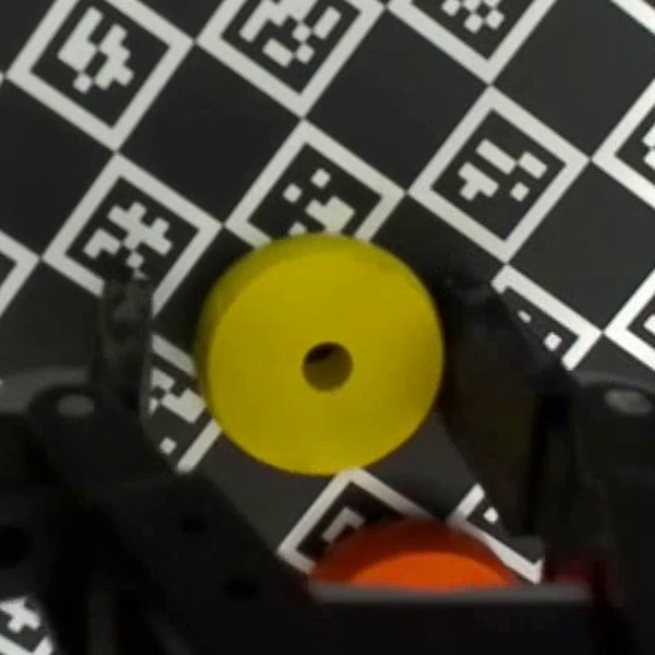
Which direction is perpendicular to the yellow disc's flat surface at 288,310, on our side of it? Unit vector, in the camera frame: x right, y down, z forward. x=0.21, y=0.32, z=-0.92
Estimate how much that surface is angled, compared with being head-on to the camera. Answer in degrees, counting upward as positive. -18
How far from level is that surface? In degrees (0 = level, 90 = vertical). 2 deg
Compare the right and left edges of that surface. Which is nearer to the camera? the left edge
